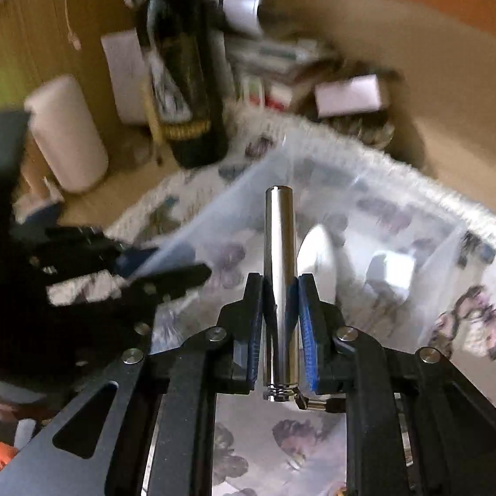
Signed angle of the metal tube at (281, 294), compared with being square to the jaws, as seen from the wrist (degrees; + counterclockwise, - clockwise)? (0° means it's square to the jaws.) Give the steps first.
Ends: upper (280, 186); lower (281, 401)
Axis, lower to upper (right, down, forward): x=0.03, y=-0.96, z=0.29
Fingers: x=0.10, y=-0.36, z=0.93
Result: 0
